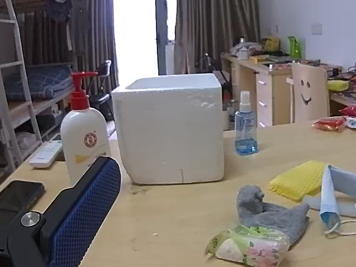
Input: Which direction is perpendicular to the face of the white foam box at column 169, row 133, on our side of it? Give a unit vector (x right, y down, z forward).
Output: [-0.04, 0.32, -0.95]
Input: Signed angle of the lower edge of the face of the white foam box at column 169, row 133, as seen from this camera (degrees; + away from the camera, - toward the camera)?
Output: 19
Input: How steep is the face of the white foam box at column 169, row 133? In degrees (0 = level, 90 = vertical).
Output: 89°
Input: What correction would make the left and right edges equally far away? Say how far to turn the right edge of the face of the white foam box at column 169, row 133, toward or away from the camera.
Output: turn it away from the camera by 4°
